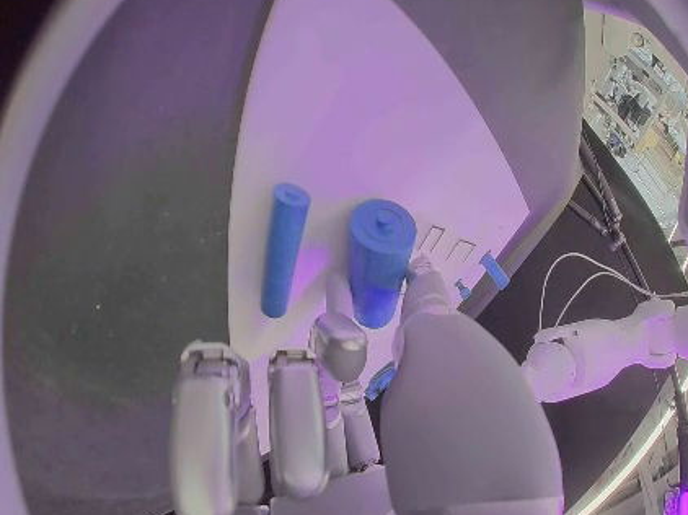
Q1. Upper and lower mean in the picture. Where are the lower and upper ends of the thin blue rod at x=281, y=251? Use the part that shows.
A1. x=273, y=317 and x=294, y=185

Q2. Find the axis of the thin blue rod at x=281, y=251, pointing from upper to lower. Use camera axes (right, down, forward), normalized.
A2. [-0.34, 0.78, 0.53]

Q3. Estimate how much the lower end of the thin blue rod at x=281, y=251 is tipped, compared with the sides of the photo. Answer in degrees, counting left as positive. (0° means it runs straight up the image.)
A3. 9

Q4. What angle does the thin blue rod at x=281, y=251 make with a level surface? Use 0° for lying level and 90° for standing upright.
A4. 2 deg

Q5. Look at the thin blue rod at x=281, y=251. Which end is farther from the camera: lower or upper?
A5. Lower

